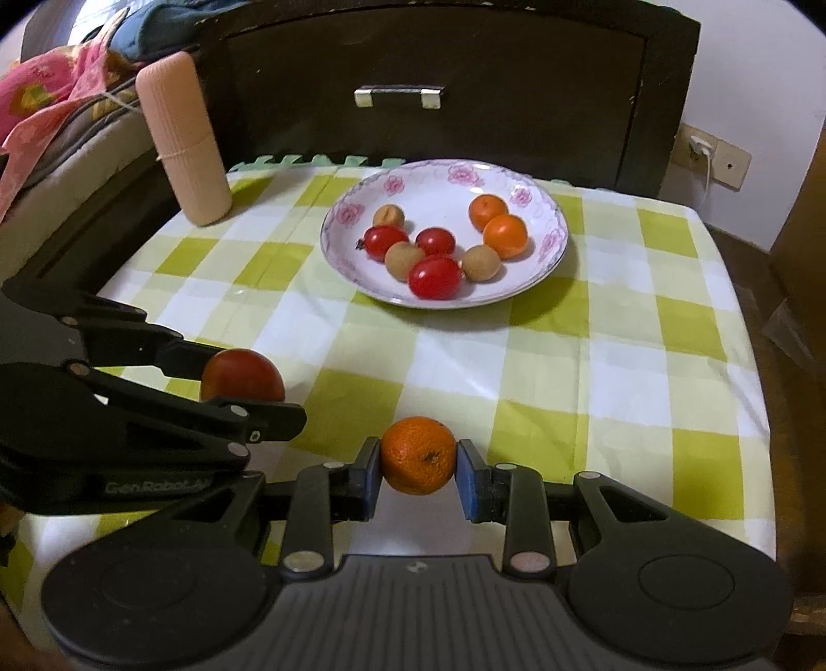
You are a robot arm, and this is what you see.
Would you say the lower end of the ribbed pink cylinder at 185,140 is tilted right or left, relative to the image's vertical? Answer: Right
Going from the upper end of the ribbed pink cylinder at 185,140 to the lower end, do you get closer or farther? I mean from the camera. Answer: Farther
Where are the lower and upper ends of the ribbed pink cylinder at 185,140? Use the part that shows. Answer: 214,223 and 164,58
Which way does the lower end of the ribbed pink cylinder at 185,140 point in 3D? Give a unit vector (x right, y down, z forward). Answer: [0.01, 0.63, 0.77]
